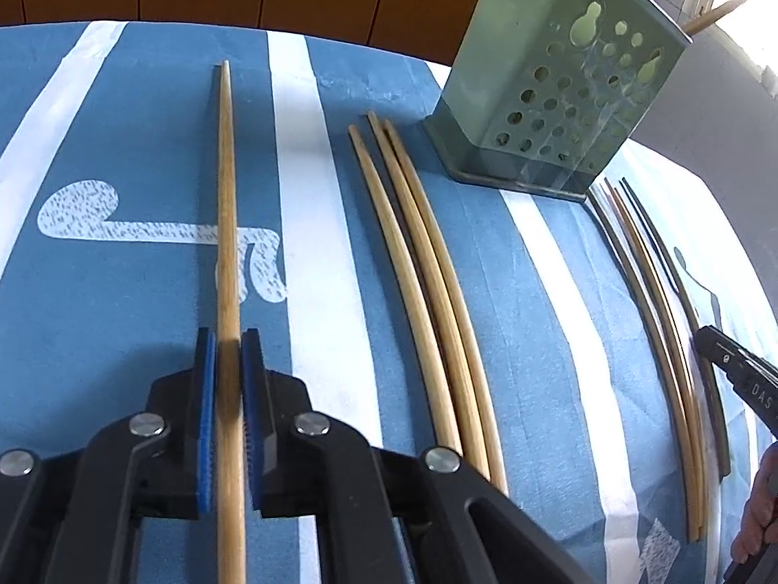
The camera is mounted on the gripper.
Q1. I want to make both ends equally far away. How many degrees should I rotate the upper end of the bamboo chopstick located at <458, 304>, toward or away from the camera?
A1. turn it toward the camera by 30°

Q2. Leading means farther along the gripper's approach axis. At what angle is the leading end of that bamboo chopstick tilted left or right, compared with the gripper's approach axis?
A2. 0°

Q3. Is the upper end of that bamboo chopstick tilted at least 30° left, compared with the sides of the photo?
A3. no

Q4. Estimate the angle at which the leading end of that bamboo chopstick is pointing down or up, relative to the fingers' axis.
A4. up by 37°

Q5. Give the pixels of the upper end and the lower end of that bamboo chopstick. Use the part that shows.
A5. <386, 120> and <500, 496>

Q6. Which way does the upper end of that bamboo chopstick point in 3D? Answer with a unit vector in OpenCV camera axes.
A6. x=-0.22, y=-0.85, z=0.47

